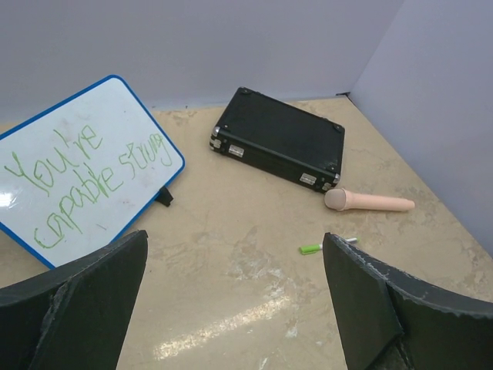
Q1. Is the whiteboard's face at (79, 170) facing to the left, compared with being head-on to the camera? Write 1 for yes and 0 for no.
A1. 0

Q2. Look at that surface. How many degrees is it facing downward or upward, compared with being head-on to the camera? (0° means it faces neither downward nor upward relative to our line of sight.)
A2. 13 deg up

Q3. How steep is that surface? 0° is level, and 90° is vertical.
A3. 39 deg

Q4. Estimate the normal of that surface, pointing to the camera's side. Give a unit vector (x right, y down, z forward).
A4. [0.73, -0.18, -0.67]

